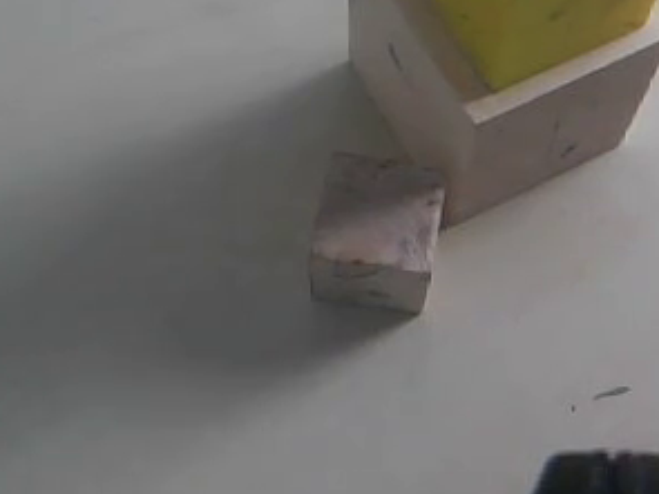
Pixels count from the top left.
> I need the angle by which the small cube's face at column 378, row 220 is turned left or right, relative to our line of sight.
Right by 2°.
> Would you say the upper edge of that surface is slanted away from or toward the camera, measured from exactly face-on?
Away from the camera.
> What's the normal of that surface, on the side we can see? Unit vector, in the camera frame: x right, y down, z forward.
x=-0.01, y=-0.40, z=-0.92
